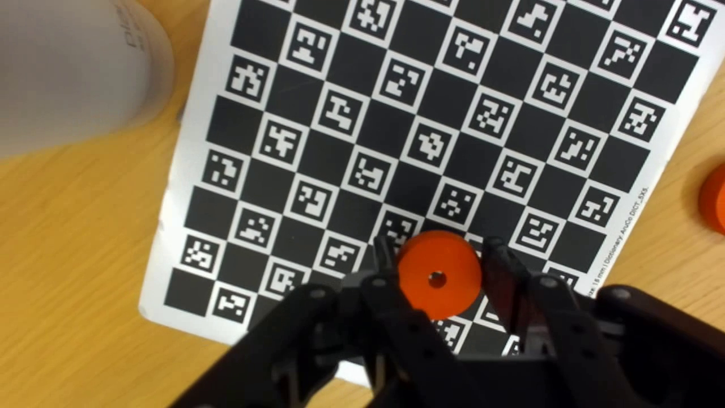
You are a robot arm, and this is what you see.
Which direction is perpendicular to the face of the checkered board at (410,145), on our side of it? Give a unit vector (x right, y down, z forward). x=0.00, y=0.24, z=-0.97
